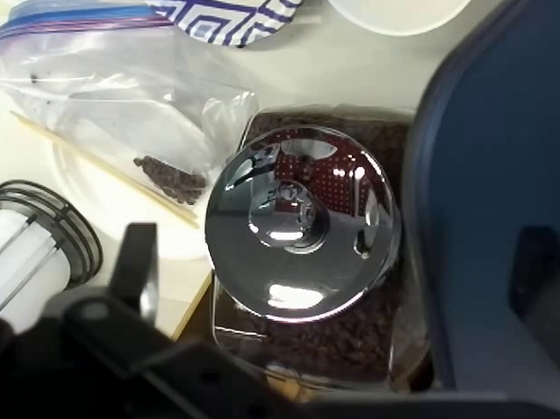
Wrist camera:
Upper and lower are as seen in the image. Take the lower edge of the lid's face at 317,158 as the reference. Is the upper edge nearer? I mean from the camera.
No.
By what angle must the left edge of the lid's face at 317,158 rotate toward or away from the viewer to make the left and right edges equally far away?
Turn it 12 degrees toward the viewer.
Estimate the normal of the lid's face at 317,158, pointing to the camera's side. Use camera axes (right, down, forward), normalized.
x=-0.25, y=-0.15, z=-0.96
